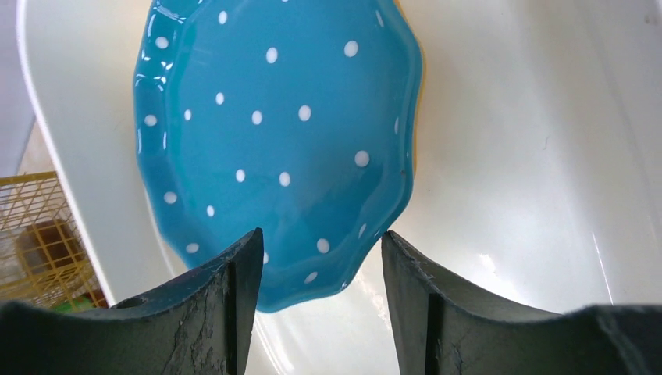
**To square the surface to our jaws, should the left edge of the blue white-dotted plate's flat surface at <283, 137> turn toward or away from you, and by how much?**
turn it toward me by 30°

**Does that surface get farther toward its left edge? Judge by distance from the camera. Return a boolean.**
true

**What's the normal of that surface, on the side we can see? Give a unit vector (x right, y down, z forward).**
(-0.49, 0.12, -0.86)

